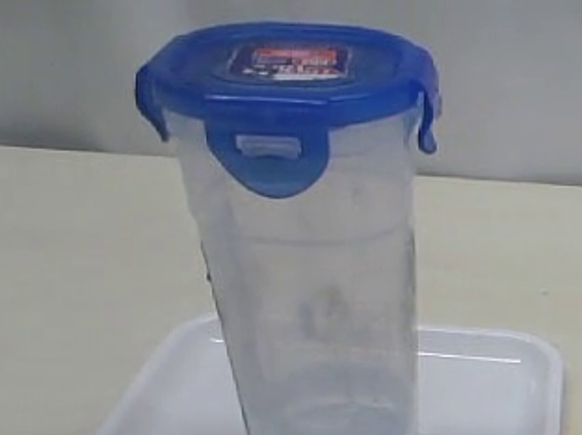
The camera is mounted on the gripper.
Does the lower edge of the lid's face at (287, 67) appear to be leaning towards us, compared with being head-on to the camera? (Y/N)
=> Y
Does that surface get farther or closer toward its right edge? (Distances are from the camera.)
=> closer
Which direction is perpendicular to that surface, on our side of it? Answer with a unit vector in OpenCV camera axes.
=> [-0.10, -0.89, -0.45]
